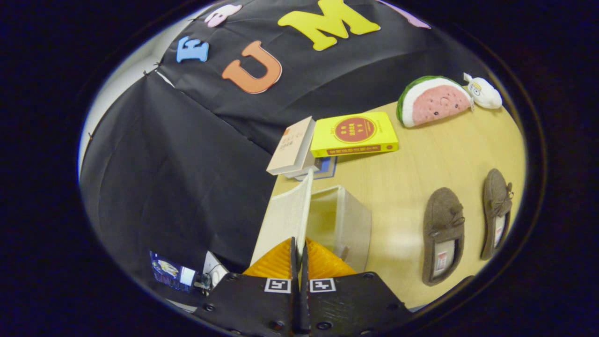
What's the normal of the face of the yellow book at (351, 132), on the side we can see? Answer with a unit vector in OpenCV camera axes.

(-0.40, -0.54, -0.74)

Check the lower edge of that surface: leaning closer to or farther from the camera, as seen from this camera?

Closer.

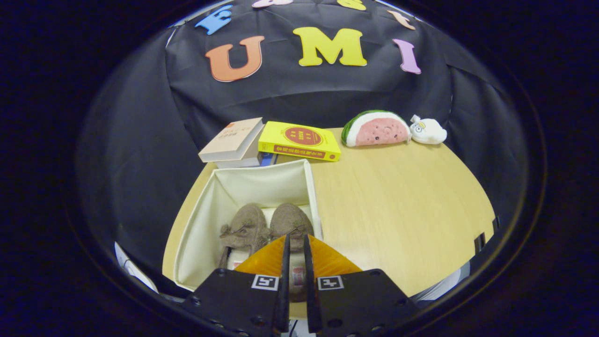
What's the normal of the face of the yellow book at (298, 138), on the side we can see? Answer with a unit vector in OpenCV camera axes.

(0.19, -0.70, -0.69)

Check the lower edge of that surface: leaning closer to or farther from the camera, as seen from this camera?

Closer.

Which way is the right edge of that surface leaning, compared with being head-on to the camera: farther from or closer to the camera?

Farther.

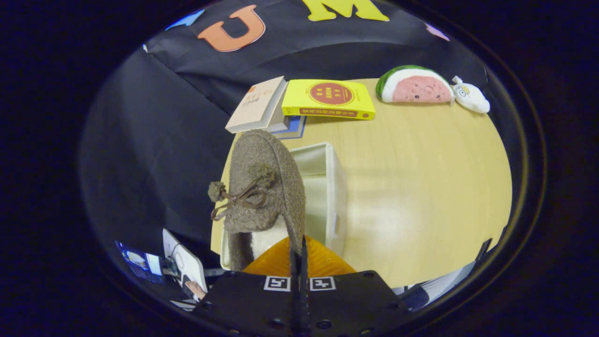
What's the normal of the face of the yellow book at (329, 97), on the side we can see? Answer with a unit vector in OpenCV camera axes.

(-0.08, -0.35, -0.93)

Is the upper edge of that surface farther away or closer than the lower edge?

Farther away.

